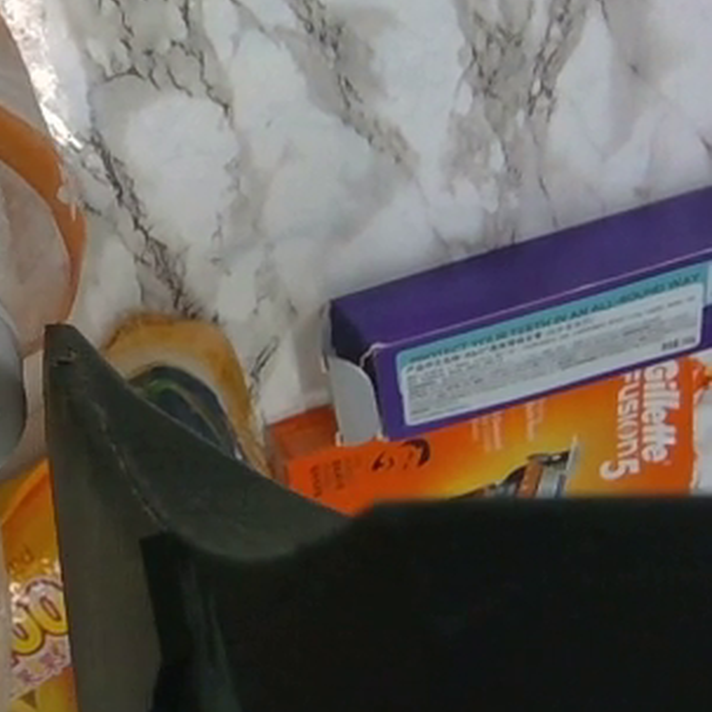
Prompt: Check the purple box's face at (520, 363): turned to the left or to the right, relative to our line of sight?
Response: To the right.

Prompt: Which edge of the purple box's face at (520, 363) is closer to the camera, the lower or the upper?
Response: The upper edge.

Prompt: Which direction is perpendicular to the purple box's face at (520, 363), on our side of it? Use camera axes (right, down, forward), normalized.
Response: [0.41, 0.50, -0.77]

